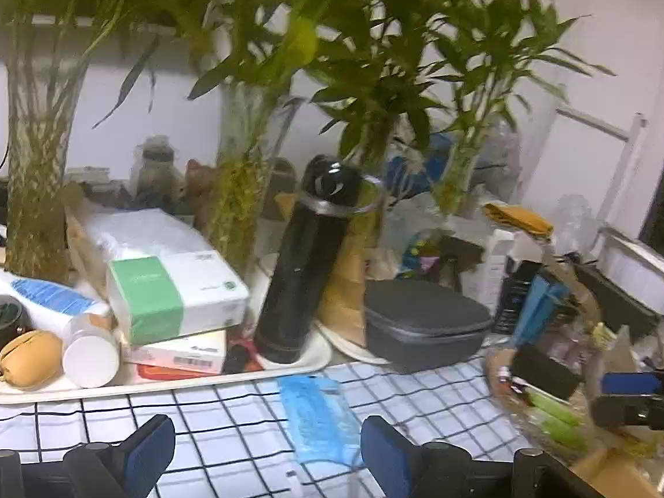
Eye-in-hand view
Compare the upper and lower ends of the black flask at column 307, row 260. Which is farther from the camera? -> Lower.
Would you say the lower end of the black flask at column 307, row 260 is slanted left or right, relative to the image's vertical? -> Left.
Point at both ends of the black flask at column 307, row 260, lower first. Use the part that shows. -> column 271, row 360 and column 342, row 161
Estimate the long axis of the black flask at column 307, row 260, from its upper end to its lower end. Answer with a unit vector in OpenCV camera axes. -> x=-0.34, y=0.89, z=0.31
